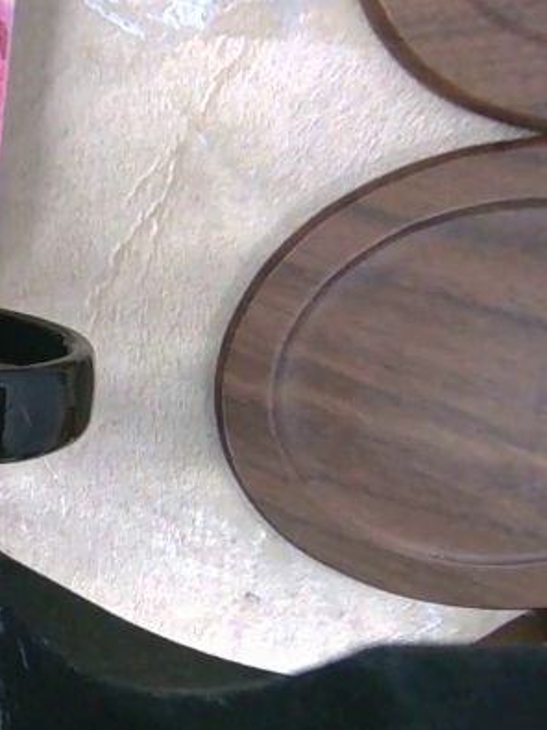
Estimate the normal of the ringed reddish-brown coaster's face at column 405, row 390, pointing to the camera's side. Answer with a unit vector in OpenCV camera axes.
x=0.07, y=0.23, z=-0.97

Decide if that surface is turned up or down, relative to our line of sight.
down

